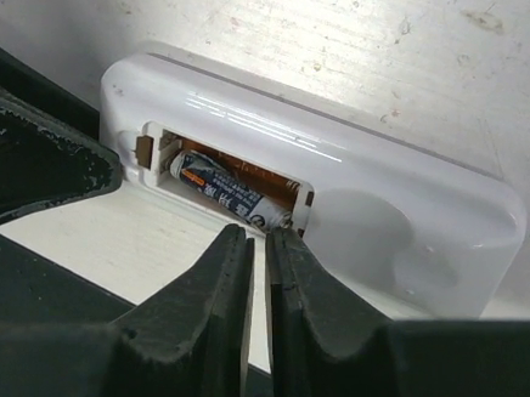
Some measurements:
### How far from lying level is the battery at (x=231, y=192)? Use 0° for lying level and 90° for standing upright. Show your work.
Ends: right (x=287, y=230); left (x=175, y=155)
Axis, left to right (right, down, forward): x=0.80, y=0.53, z=-0.28
Up: x=-0.39, y=0.45, z=-0.80
Result: 9 deg

